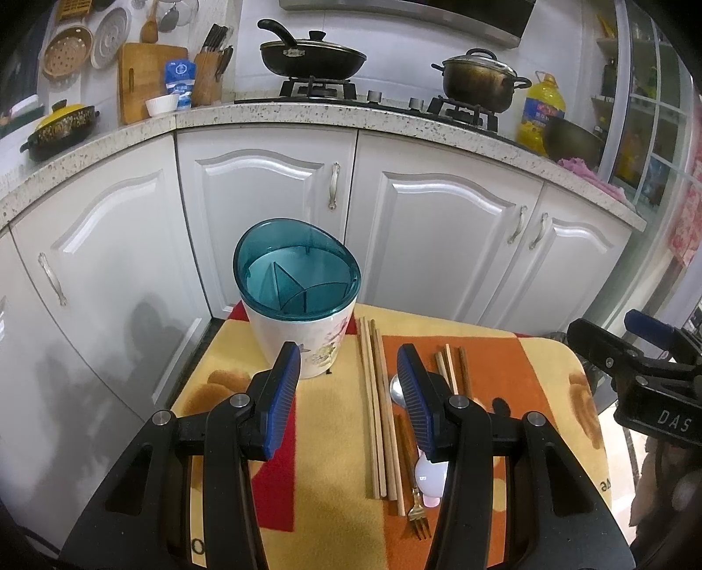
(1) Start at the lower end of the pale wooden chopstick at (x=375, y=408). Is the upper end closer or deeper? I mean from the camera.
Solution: Deeper.
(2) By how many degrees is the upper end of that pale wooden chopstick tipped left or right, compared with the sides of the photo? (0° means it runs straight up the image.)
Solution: Left by 6 degrees.
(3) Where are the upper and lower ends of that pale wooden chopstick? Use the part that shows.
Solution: (x=364, y=317) and (x=384, y=497)
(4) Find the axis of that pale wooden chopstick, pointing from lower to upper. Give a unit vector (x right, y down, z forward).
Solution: x=-0.05, y=-0.64, z=0.77
